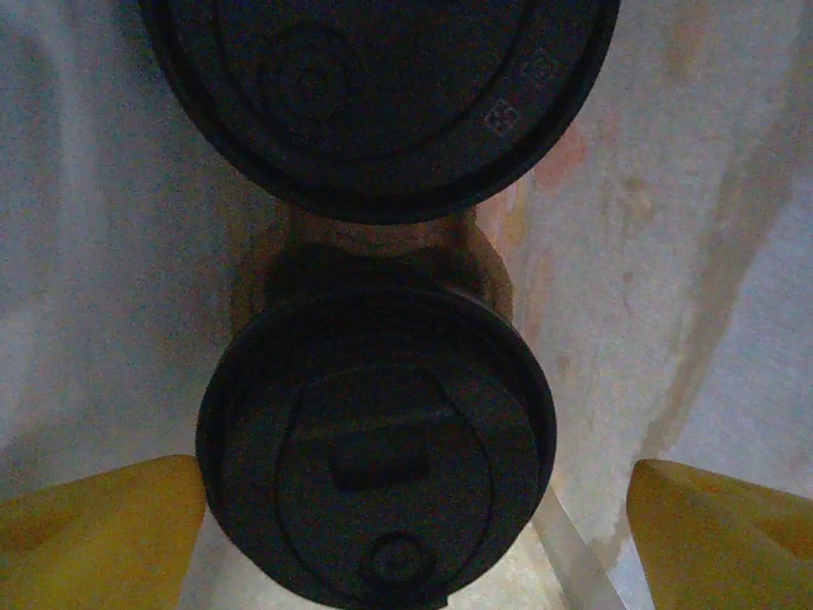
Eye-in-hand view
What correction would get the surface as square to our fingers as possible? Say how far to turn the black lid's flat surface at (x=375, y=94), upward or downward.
turn it 1° downward
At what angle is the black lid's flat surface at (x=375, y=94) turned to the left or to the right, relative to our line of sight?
1° to the right
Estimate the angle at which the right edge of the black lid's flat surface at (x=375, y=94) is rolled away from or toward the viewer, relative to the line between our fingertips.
6° away from the viewer
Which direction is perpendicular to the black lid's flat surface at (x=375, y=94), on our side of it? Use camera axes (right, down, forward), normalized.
x=0.08, y=0.44, z=-0.90
